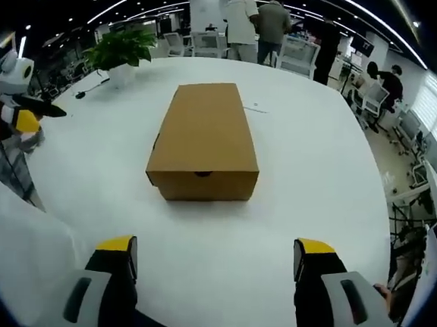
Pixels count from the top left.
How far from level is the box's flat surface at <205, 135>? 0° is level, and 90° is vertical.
1°
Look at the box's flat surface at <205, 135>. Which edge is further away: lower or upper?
The upper edge
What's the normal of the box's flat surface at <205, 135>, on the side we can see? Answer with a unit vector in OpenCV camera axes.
[0.03, -0.63, -0.77]
